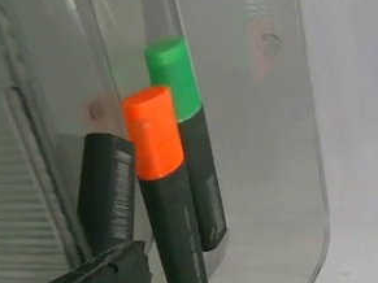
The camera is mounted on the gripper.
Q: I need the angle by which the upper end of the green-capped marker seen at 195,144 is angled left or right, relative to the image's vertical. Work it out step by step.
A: Ends: upper 169,37; lower 220,247
Result: 13 degrees left
